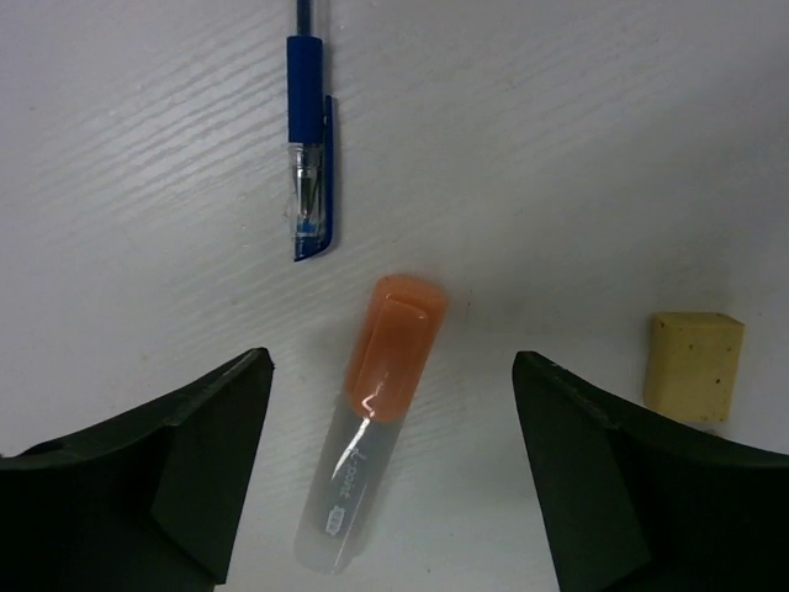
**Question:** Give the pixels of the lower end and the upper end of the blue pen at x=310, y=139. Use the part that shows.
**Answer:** x=317, y=260 and x=301, y=0

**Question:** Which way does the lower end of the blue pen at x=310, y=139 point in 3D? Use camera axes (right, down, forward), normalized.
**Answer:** [0.01, 0.95, 0.30]

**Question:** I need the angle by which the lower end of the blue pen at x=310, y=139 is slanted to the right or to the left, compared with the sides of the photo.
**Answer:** 3 deg right.

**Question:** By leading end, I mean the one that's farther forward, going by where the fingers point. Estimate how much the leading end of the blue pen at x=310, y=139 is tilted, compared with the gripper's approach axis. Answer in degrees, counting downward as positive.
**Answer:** -58

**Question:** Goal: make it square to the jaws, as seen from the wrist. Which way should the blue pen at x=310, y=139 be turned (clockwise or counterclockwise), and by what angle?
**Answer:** 0 deg.

